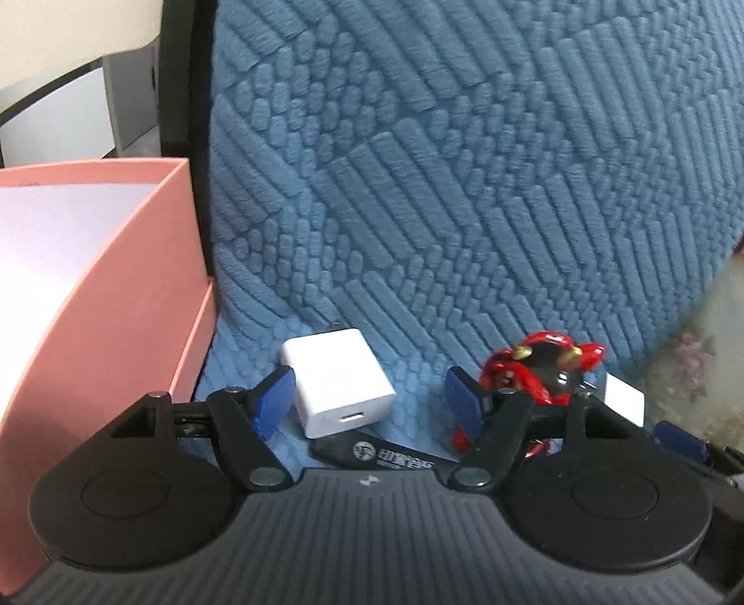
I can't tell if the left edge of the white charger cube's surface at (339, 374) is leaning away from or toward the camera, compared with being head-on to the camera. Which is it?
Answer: Toward
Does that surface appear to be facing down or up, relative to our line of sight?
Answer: Up
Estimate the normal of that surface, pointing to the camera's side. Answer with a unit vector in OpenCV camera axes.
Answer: x=0.18, y=-0.73, z=-0.66
